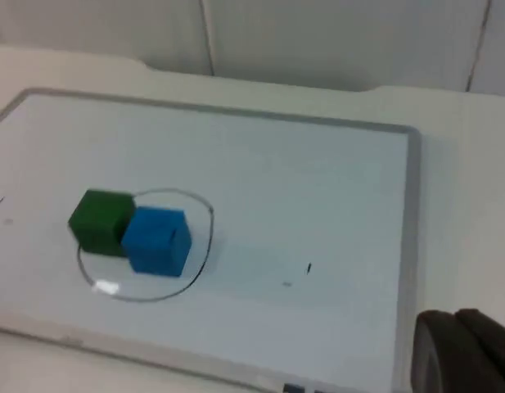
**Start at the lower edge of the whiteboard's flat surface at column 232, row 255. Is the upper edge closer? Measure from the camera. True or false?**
false

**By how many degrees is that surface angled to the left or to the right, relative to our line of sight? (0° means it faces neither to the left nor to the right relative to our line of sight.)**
left by 6 degrees

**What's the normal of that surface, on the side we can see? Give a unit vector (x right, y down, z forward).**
[-0.05, -0.73, -0.68]

